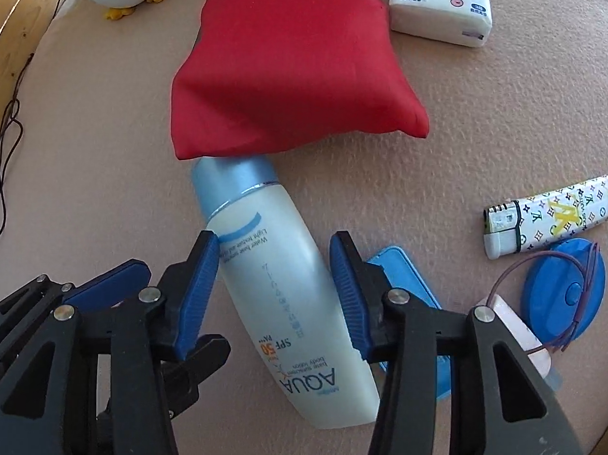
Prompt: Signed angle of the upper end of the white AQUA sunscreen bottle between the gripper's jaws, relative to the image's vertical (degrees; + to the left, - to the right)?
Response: 25

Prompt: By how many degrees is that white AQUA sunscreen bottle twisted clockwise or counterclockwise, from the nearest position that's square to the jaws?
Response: 29 degrees counterclockwise

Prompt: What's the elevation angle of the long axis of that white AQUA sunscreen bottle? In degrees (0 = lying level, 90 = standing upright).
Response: 4 degrees

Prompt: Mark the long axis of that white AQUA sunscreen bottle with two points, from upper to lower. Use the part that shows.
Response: (220,150) and (353,431)

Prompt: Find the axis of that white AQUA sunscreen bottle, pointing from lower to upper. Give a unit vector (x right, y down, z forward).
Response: [-0.43, -0.90, 0.11]

